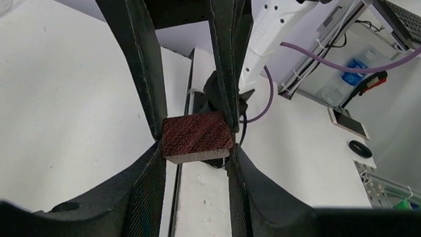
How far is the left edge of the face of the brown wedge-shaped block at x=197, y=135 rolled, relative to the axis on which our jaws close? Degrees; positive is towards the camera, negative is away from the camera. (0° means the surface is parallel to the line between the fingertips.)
-6

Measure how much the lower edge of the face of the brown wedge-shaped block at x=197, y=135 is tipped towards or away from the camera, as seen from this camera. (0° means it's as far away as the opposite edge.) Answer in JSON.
{"direction": "towards", "degrees": 52}

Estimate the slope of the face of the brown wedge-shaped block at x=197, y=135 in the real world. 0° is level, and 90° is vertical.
33 degrees.

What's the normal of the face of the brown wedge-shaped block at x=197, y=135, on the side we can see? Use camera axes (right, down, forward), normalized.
x=-0.09, y=-0.81, z=-0.58

